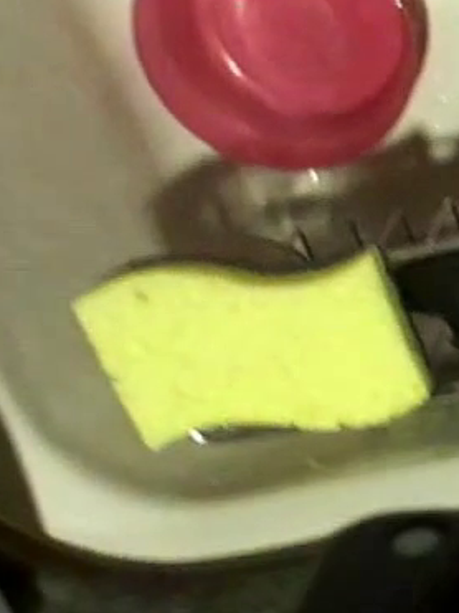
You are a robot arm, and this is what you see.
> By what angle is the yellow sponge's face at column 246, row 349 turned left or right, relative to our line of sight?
Left by 19°.
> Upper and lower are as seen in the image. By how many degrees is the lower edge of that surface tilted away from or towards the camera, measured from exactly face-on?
Away from the camera by 29°.
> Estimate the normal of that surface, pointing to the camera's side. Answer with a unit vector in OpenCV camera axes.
(-0.30, 0.44, -0.84)
